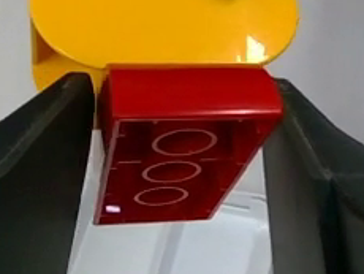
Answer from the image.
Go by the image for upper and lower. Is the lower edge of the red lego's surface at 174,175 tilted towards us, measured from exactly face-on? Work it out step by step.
Normal (right, down, forward): x=0.06, y=0.88, z=-0.46
Result: No.
